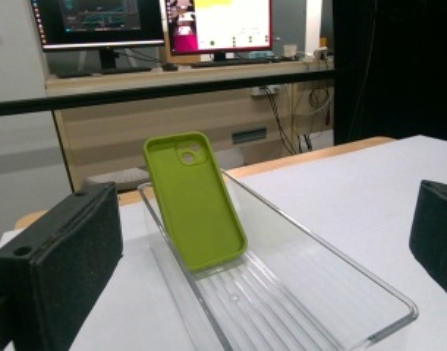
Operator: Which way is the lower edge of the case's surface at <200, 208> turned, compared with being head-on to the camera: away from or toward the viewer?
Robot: toward
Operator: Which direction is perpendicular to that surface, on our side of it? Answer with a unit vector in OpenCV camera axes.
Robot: [0.18, -0.46, -0.87]
